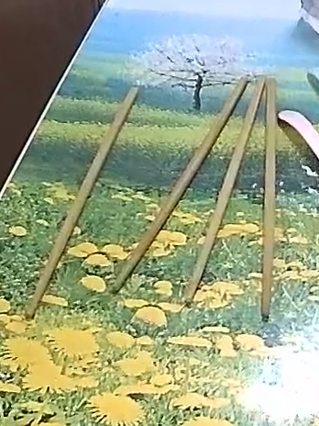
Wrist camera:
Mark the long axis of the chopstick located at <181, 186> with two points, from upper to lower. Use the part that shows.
<246, 78> and <113, 291>
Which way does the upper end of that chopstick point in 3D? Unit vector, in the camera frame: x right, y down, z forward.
[0.44, -0.70, 0.56]
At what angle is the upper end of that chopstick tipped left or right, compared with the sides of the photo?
32° right
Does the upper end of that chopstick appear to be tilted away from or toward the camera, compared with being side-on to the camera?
away
